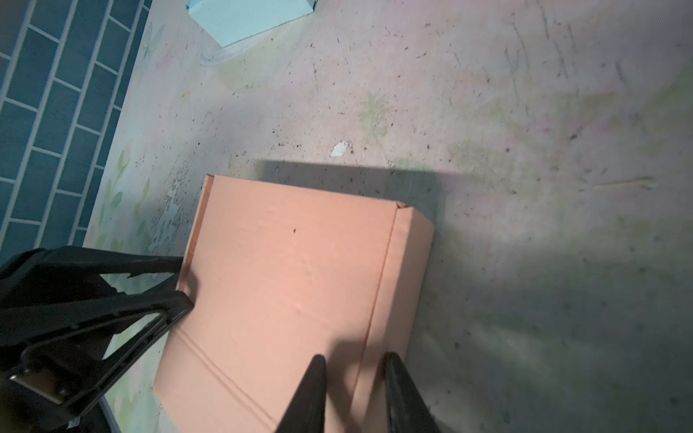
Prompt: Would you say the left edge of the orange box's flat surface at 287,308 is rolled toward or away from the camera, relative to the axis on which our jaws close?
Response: away from the camera

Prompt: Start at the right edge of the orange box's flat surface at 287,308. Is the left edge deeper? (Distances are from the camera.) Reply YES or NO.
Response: YES

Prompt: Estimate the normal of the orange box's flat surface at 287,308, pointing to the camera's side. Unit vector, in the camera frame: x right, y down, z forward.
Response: x=-0.55, y=-0.22, z=-0.81

